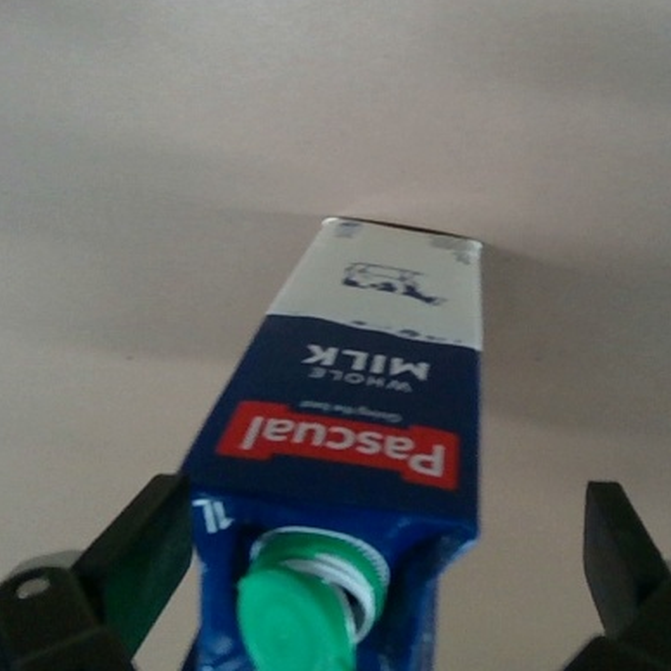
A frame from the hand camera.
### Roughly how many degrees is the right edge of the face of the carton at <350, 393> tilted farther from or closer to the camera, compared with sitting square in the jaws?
10° farther.

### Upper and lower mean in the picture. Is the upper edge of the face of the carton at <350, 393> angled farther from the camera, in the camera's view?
Yep.

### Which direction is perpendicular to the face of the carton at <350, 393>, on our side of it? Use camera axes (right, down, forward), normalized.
[0.09, -0.87, -0.49]

